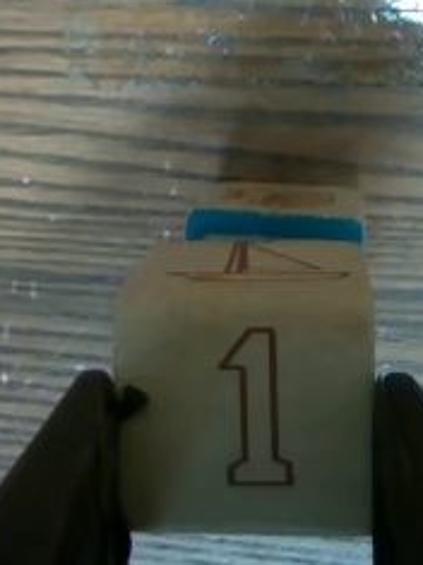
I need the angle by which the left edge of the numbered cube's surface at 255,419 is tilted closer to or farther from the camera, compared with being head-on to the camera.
Farther by 3 degrees.
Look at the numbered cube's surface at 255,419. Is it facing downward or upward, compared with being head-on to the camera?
Down.
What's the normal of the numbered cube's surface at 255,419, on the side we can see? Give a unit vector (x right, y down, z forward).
x=-0.10, y=0.11, z=-0.99
